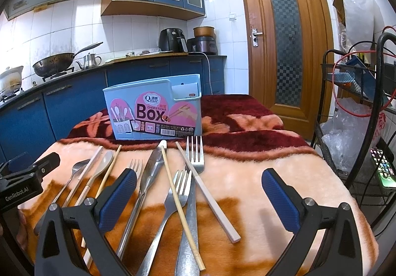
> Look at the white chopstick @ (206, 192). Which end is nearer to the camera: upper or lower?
Lower
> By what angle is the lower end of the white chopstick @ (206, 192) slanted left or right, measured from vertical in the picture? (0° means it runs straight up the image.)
Right by 32°
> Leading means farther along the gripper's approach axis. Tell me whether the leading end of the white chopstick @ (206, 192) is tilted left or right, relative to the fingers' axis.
Left
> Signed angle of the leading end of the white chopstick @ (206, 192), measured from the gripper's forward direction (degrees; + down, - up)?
-7
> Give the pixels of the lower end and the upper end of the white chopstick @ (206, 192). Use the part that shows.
(238, 241) and (176, 141)
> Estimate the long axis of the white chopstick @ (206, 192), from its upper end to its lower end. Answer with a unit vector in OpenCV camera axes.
(0.36, 0.42, -0.83)
